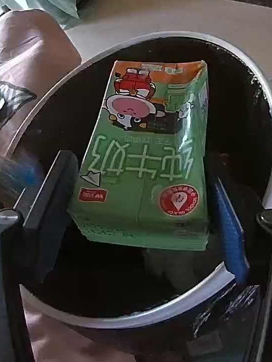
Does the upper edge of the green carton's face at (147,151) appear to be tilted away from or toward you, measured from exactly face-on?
Away

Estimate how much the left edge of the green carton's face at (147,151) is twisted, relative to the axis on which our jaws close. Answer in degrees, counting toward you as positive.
-6

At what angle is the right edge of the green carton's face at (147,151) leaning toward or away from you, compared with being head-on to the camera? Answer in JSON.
{"direction": "toward", "degrees": 5}

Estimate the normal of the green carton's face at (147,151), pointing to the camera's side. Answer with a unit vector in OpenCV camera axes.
x=-0.10, y=-0.47, z=-0.88

